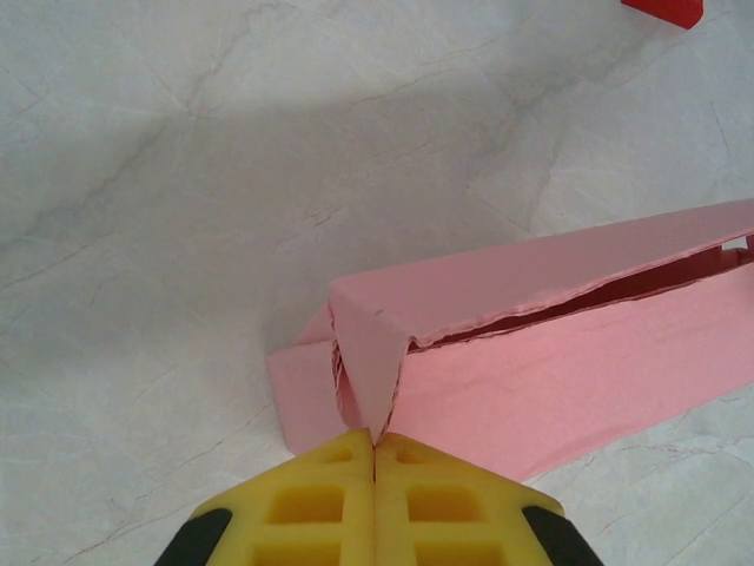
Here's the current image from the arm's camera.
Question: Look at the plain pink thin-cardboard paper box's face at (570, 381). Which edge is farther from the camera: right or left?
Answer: the right edge

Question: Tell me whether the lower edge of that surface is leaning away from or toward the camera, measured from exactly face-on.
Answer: away from the camera

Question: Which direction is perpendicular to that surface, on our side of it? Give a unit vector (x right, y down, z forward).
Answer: x=0.38, y=0.26, z=-0.89

